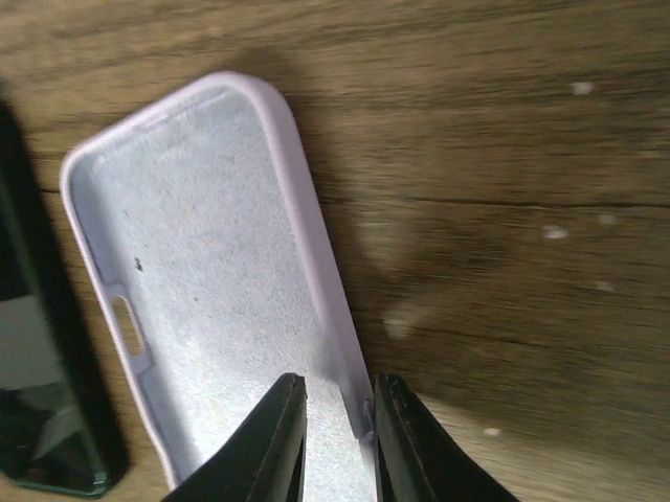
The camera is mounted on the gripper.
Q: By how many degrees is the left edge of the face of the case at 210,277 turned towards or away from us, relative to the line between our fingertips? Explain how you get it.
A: Normal (right, down, forward): x=-0.41, y=0.25, z=-0.88
Line between the fingertips: x=1.00, y=0.00, z=-0.01
Result: 24° away from us
